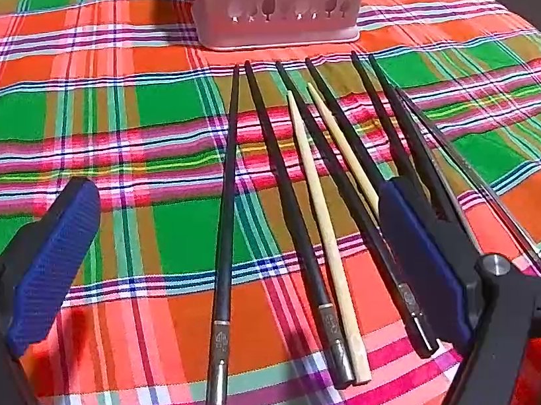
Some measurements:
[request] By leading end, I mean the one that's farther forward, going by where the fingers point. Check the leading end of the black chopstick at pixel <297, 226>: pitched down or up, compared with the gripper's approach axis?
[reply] Up.
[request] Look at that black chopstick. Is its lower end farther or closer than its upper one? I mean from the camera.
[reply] Closer.
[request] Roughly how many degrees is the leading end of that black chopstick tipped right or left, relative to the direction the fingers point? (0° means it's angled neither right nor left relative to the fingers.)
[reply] Left by 9°.
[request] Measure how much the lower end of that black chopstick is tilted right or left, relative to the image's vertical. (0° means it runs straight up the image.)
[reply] Right by 17°.
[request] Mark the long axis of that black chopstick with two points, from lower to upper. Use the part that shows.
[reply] <346, 387> and <245, 62>
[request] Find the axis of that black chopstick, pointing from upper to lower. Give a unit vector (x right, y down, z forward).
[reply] [0.21, 0.78, -0.59]
